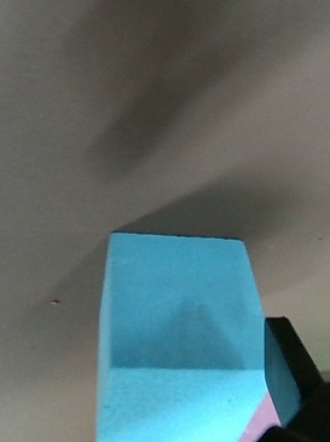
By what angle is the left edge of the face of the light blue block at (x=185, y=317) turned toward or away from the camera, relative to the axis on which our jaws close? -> toward the camera by 8 degrees
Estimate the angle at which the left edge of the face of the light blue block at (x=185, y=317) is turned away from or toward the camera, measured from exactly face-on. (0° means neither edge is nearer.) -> toward the camera by 12 degrees
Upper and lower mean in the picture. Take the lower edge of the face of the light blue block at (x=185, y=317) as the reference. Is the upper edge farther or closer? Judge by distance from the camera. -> farther
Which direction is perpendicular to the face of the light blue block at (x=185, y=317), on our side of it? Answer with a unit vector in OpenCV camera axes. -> x=0.14, y=-0.72, z=-0.68
